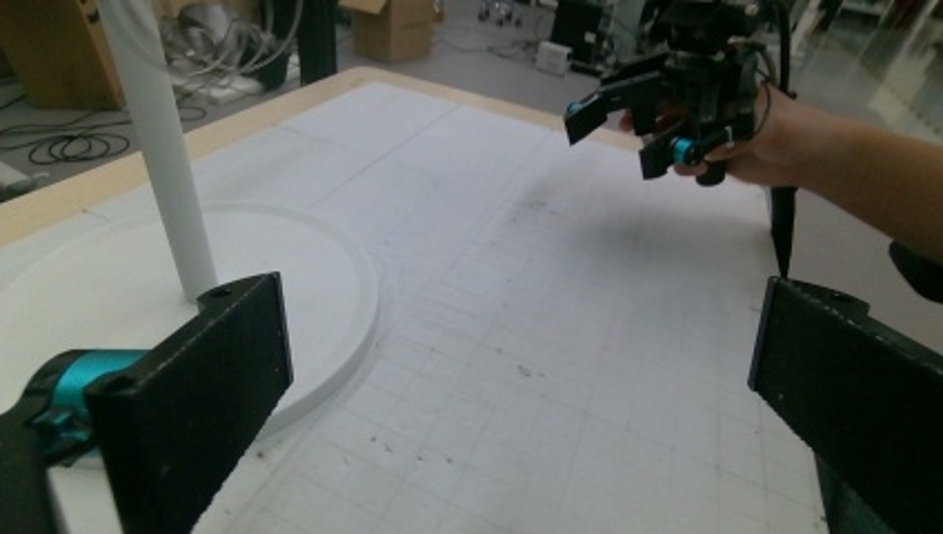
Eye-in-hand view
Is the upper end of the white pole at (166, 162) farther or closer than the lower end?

Closer.

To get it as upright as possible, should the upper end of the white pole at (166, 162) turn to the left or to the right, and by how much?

Turn it to the left by 1 deg.

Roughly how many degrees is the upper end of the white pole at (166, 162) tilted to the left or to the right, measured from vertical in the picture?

To the left by 14 deg.

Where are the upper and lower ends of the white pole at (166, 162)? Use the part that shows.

(125, 0) and (201, 299)

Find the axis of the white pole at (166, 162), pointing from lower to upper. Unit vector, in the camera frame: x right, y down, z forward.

[0.12, -0.82, -0.56]

